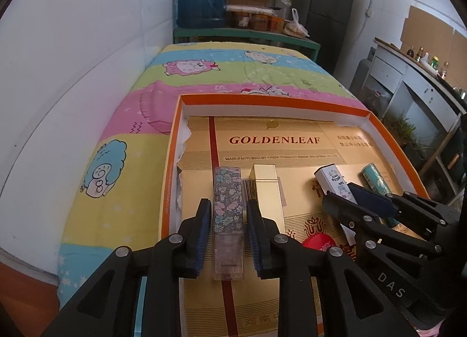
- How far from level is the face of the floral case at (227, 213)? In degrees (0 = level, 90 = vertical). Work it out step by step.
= Normal (right, down, forward): (0.11, -0.55, -0.83)
Up: (0.09, -0.62, -0.78)
Result: 5°
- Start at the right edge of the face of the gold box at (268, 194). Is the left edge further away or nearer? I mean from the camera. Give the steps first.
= Normal (right, down, forward): (0.09, -0.54, -0.84)
Result: nearer
